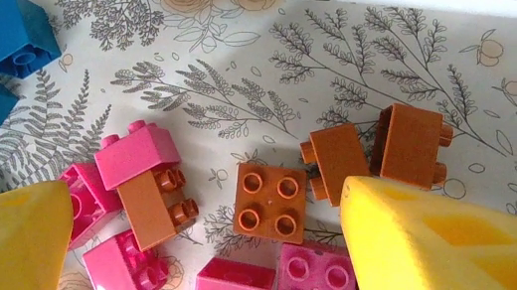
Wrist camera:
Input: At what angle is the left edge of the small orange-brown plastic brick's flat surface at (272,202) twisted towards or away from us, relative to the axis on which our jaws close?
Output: away by 14°
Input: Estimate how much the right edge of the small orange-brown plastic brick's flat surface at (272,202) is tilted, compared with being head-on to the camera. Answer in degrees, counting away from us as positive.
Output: -5
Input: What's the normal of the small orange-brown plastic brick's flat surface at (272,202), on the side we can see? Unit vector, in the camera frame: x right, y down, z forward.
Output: [-0.11, -0.04, -0.99]
